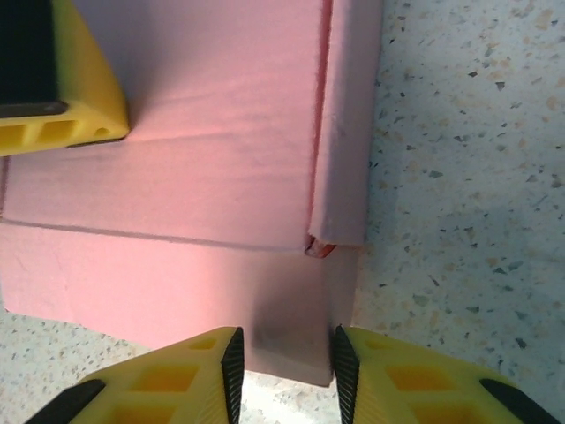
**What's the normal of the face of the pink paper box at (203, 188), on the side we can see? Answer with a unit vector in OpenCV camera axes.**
(-0.44, -0.07, -0.90)

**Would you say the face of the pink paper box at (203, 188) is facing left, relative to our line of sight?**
Yes.

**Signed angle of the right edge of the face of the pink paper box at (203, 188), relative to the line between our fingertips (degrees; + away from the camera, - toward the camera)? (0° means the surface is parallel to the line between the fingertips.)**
-25

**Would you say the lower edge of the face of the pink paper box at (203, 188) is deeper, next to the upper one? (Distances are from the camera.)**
No.

